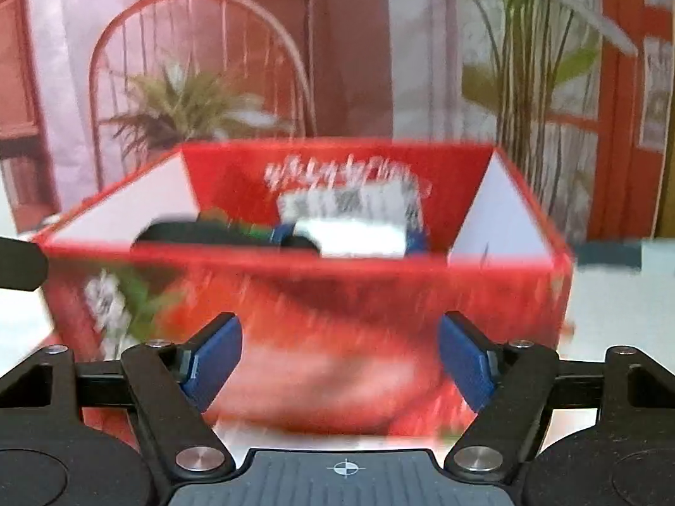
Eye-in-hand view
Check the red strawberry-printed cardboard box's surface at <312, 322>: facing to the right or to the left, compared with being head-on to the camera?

left

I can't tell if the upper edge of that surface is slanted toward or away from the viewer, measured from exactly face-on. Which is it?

toward

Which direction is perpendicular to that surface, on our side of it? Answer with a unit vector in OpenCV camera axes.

[-0.13, 0.47, -0.88]

